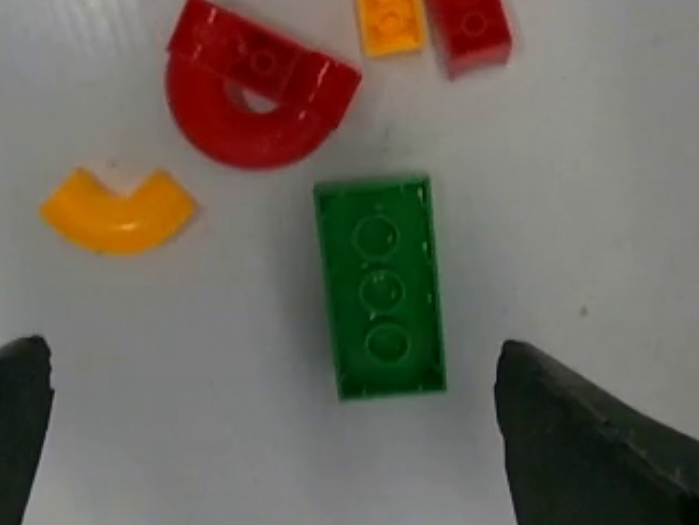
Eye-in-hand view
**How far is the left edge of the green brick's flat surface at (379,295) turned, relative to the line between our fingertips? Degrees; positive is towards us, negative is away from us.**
-2

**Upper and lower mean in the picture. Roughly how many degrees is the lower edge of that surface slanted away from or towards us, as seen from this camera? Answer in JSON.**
{"direction": "away", "degrees": 19}

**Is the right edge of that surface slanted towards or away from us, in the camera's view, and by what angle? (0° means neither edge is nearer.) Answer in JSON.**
{"direction": "away", "degrees": 3}

